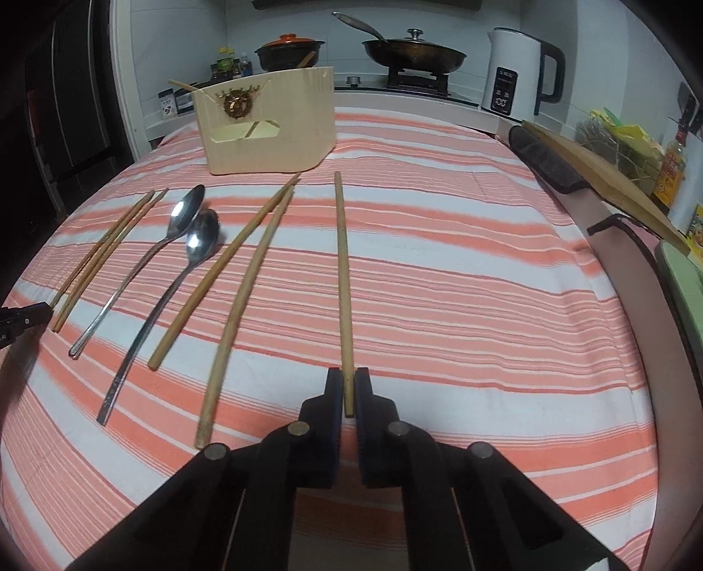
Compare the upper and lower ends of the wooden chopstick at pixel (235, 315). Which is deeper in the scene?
Upper.
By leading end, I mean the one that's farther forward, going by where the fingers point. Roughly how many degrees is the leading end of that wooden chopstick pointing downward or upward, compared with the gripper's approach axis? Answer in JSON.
{"direction": "up", "degrees": 37}
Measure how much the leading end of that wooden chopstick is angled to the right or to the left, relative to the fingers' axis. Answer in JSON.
{"direction": "right", "degrees": 4}
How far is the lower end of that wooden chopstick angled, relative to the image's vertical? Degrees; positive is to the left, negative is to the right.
19
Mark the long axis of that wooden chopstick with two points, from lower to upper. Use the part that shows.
(198, 449) and (291, 187)
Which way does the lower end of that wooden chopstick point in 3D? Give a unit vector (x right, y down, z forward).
(-0.05, 0.74, -0.67)
